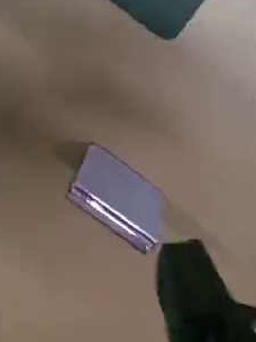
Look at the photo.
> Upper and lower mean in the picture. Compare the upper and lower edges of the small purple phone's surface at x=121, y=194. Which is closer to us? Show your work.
Normal (right, down, forward): x=0.57, y=-0.74, z=-0.36
Result: Lower
